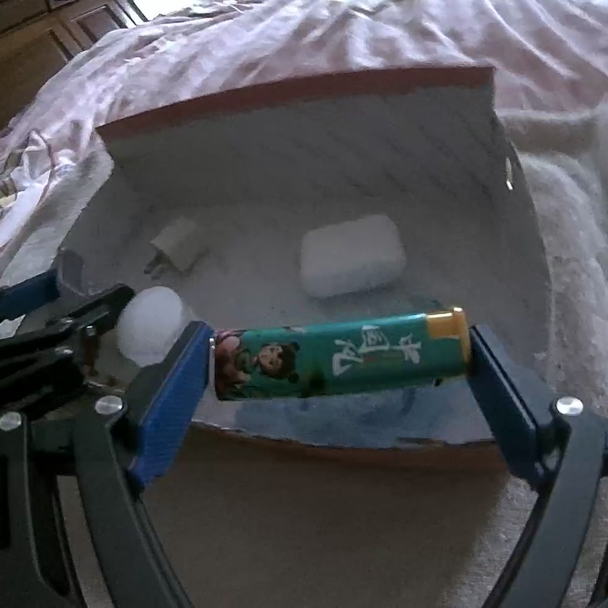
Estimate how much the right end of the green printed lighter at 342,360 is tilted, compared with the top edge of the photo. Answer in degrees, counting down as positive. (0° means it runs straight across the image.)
-6

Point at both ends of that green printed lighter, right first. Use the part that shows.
471,340 and 212,369

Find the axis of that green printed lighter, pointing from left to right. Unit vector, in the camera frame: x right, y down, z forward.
[0.98, -0.11, -0.14]

